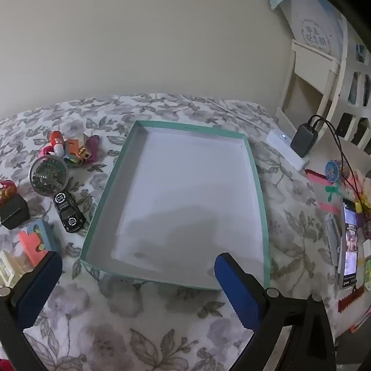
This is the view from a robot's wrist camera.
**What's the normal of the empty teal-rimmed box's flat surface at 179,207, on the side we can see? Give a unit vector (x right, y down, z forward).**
x=0.12, y=-0.62, z=-0.77

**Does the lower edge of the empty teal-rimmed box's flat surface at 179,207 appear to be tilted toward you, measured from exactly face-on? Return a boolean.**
true

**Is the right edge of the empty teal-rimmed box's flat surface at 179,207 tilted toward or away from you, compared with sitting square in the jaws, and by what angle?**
5 deg toward

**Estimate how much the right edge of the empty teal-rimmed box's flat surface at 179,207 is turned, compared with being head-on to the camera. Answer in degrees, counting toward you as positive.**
-7

